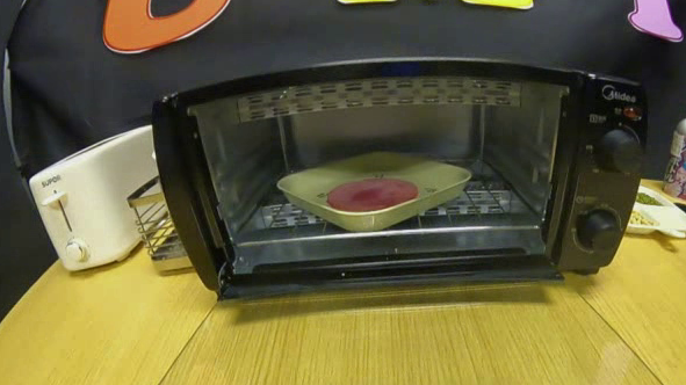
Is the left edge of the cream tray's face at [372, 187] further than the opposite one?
yes
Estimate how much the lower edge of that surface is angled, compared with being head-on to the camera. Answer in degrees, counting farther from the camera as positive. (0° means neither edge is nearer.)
-64
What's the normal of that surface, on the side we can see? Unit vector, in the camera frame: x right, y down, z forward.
(-0.13, -0.89, -0.43)
